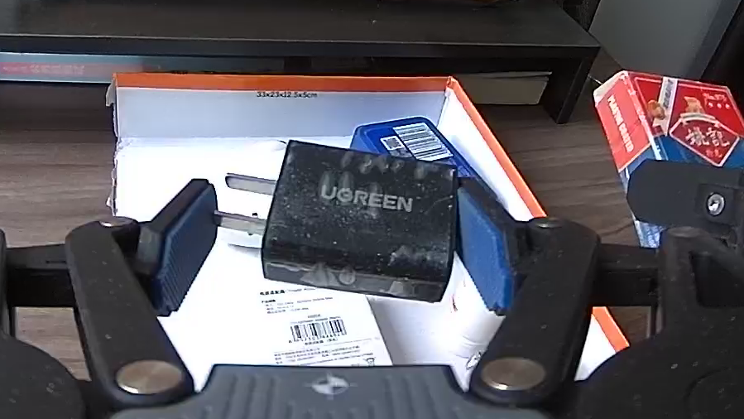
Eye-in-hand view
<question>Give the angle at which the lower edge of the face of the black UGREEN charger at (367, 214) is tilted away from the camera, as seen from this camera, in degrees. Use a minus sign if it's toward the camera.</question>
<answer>-31</answer>
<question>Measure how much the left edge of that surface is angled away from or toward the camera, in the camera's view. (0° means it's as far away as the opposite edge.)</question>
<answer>4° toward.</answer>
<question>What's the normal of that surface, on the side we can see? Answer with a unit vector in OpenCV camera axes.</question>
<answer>[0.07, -0.53, -0.85]</answer>
